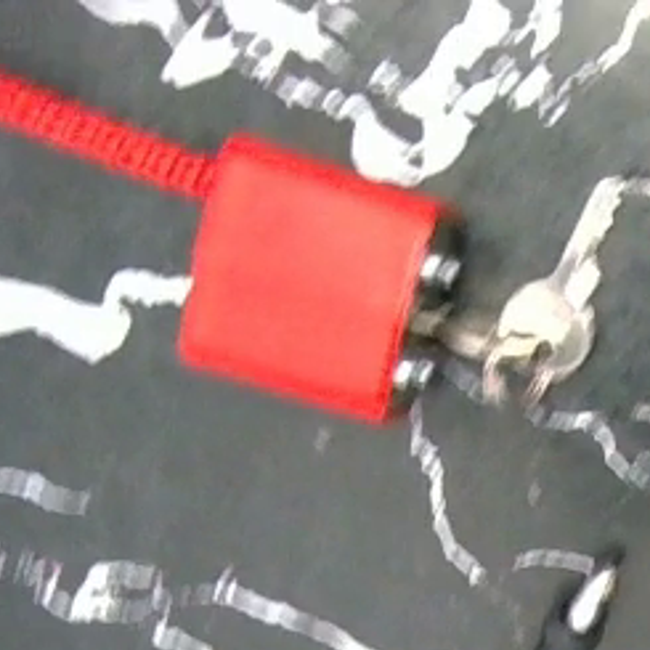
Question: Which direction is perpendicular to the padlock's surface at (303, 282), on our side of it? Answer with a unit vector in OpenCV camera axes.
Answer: [-0.30, 0.00, -0.95]

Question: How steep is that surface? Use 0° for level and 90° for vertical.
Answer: 12 degrees

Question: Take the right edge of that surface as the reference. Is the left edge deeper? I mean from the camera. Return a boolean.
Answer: True

